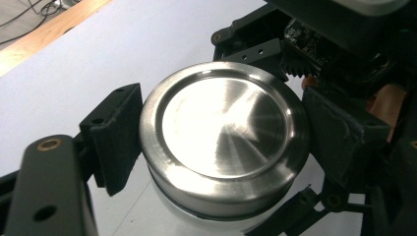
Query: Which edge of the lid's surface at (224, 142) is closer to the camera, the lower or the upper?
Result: Lower.
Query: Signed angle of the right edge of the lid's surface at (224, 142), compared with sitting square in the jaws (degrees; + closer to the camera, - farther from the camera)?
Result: 0
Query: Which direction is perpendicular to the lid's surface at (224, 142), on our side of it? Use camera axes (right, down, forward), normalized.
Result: [-0.01, -0.49, -0.87]
